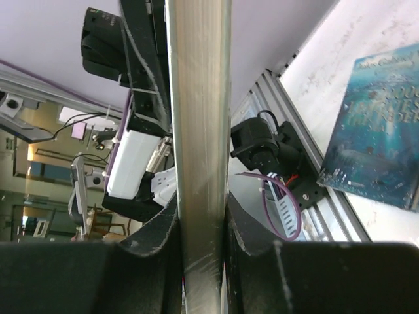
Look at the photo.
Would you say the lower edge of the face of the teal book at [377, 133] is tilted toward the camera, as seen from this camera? yes
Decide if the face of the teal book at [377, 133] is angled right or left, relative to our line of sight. left
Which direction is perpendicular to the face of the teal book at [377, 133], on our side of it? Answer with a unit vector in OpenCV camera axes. (-0.89, -0.26, -0.37)
